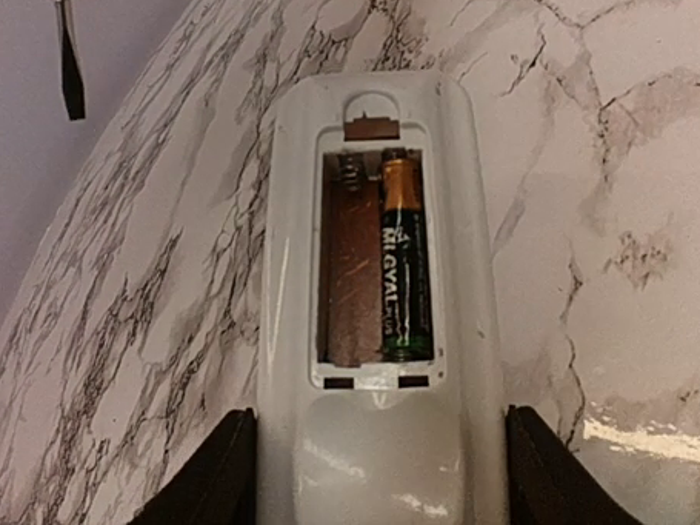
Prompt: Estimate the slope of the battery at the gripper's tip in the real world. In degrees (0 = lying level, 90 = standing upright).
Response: 9°.

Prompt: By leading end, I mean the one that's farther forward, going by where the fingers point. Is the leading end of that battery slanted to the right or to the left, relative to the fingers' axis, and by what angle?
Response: 0°.

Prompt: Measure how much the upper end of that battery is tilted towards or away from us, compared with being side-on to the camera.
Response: Away by 21°.

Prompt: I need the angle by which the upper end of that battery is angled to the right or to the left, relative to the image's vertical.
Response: Left by 2°.

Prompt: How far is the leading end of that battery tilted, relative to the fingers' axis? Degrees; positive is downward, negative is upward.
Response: -36

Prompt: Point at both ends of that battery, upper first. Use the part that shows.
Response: (x=401, y=149) and (x=407, y=360)

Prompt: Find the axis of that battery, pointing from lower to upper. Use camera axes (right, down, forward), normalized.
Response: x=0.02, y=-0.94, z=0.33

